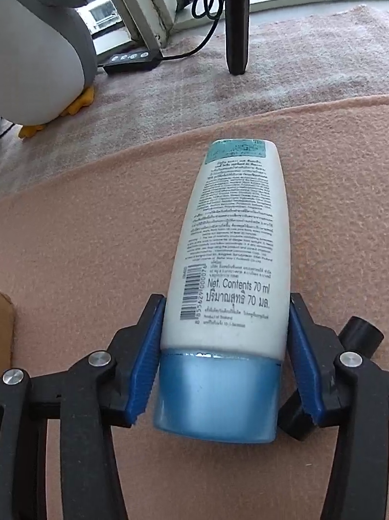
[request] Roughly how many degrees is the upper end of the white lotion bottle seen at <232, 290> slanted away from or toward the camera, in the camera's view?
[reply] 22° away
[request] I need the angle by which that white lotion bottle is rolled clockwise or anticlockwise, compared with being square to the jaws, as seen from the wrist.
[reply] 10° clockwise
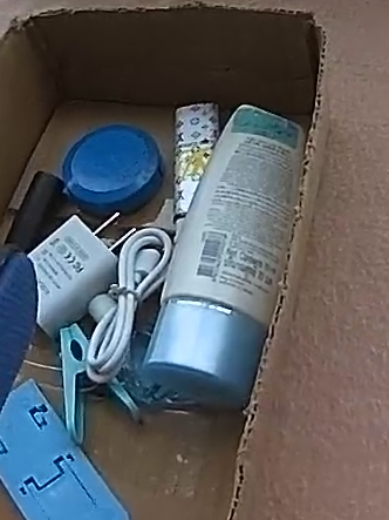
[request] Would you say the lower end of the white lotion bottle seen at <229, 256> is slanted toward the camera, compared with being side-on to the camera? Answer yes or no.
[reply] Yes
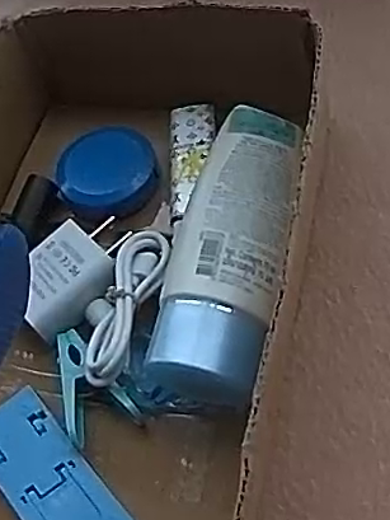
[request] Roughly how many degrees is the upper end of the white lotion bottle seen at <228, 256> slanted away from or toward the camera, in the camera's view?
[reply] 36° away
